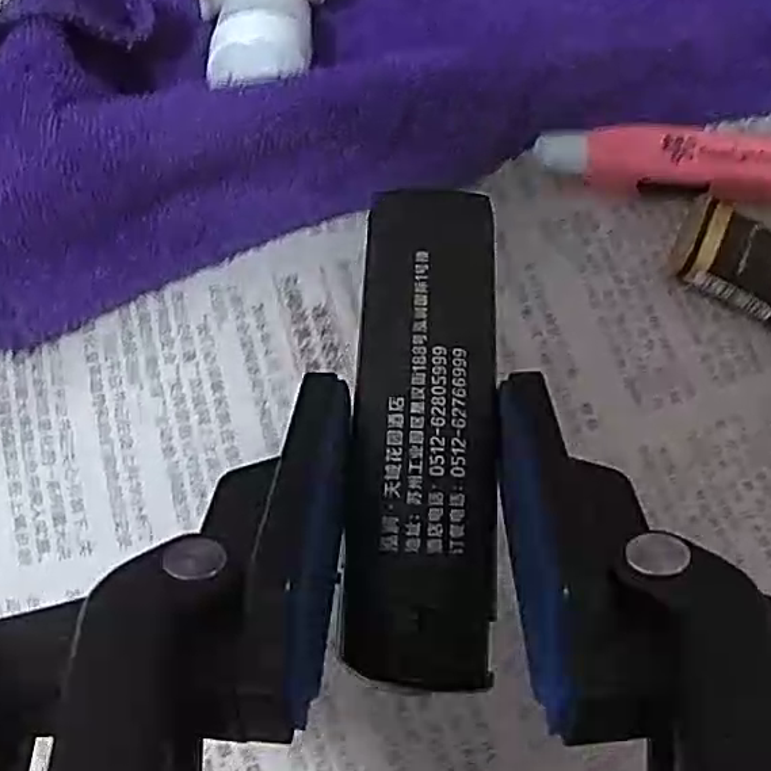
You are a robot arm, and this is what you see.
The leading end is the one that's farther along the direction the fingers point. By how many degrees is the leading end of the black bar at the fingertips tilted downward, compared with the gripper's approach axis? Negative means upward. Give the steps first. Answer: Ends: upper <424, 191>; lower <416, 692>
Axis, lower to upper (right, down, forward): [0.03, -0.95, 0.32]
Fingers: [0.03, -0.48, 0.87]
Result: -42
